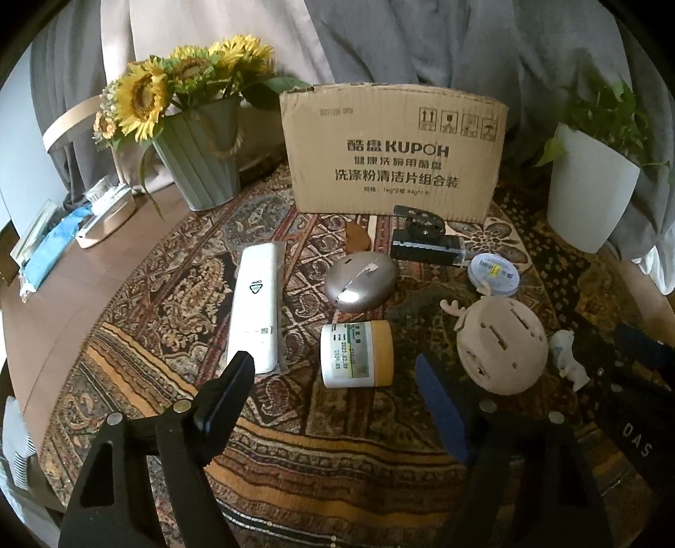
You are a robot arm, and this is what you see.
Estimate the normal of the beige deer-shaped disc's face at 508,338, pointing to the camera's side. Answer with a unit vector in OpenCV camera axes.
x=-0.07, y=-0.67, z=-0.74
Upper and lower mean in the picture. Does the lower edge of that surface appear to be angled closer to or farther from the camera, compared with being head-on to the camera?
closer
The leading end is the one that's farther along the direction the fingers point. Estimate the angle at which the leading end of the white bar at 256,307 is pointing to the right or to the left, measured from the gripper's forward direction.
10° left
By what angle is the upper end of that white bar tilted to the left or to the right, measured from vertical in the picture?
3° right
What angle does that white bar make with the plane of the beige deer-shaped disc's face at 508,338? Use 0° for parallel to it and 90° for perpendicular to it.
4°
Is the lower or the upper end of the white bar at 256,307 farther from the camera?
upper
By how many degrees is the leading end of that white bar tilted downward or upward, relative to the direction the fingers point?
31° up
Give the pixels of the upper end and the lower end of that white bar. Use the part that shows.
262,241 and 254,373
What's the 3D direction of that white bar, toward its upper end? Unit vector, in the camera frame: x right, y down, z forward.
x=-0.16, y=-0.68, z=0.72
